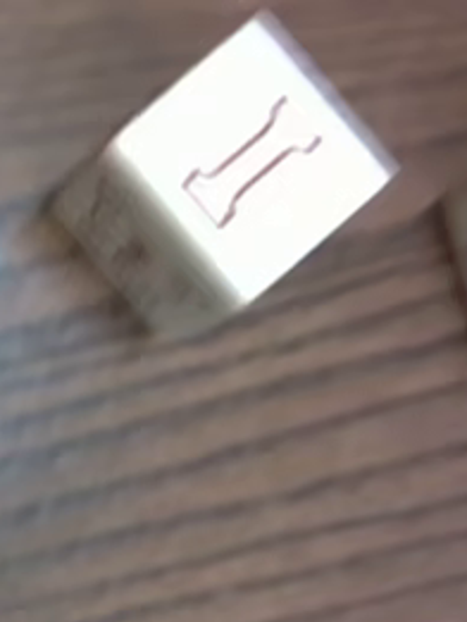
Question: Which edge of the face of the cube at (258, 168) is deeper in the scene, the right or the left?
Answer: Right

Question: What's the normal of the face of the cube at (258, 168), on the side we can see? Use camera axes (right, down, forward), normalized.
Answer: (0.49, -0.13, -0.86)

